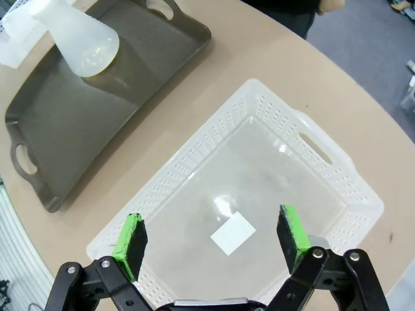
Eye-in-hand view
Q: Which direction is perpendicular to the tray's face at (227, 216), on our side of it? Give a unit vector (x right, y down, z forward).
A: (-0.15, -0.15, -0.98)
